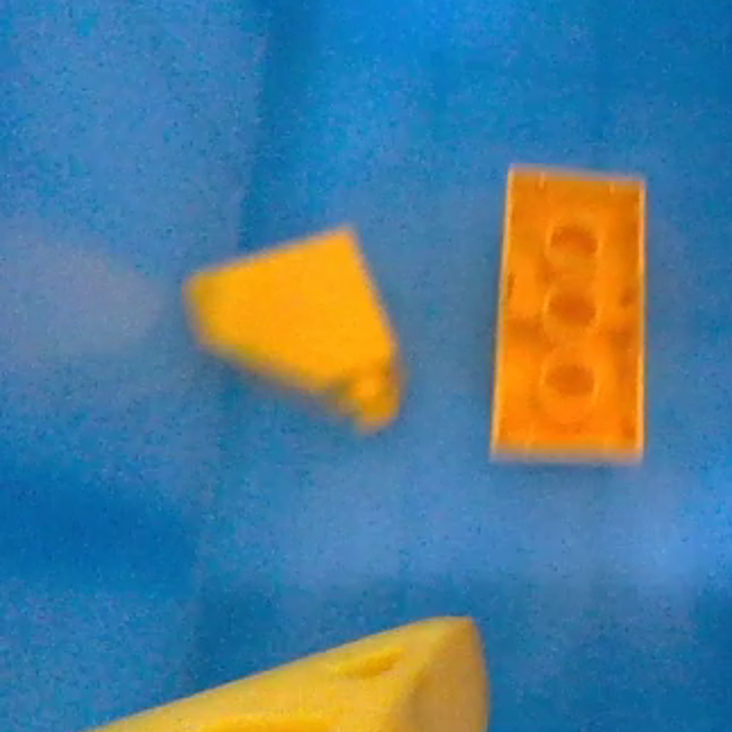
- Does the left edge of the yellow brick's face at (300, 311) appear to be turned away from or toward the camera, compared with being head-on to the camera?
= away
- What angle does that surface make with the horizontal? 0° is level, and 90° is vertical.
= 4°
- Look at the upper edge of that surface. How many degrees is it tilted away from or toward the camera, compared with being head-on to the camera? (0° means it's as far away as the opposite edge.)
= 13° away
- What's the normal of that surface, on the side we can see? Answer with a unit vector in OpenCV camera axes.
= (-0.15, -0.16, -0.98)
